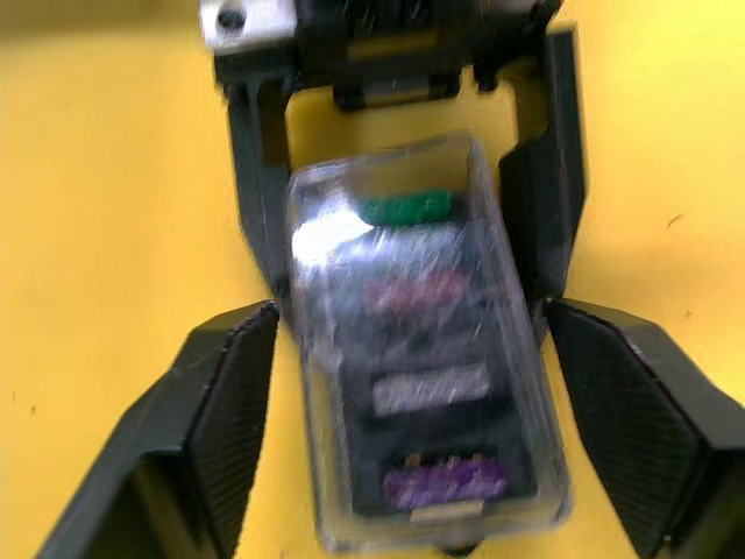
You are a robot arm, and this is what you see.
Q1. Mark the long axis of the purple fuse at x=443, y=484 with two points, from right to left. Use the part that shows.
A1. x=504, y=475 and x=383, y=492

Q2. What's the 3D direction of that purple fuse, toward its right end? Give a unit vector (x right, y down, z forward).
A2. (0.98, -0.18, -0.08)

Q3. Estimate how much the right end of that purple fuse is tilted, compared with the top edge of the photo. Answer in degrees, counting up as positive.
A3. 8

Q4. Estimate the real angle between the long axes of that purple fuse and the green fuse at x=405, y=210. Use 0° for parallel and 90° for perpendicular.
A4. 7°

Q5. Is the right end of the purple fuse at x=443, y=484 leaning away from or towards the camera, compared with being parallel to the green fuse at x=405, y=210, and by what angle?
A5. away by 1°

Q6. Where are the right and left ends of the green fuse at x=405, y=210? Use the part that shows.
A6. x=451, y=205 and x=359, y=214

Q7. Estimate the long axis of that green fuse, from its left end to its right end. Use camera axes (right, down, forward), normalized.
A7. (0.99, -0.07, -0.15)

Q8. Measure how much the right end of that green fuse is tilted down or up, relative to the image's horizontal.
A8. up by 5°

